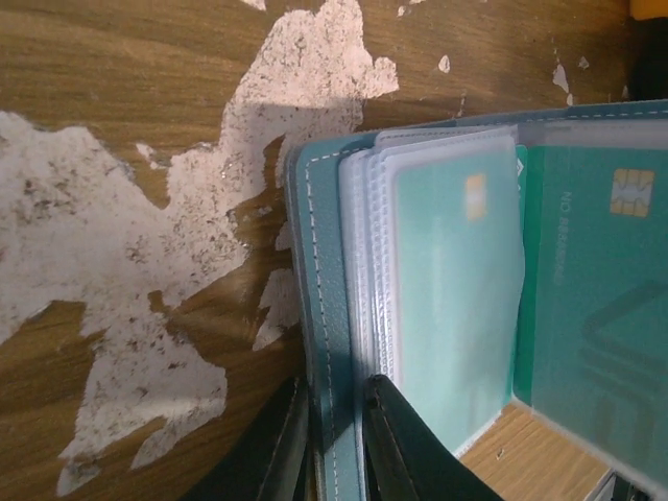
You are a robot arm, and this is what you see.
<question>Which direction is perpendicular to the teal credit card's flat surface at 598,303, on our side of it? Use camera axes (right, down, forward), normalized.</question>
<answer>x=-0.83, y=0.27, z=-0.50</answer>
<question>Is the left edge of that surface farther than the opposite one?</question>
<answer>yes</answer>
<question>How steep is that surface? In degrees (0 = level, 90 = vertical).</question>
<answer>85 degrees</answer>
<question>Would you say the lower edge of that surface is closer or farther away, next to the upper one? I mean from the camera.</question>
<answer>farther away</answer>
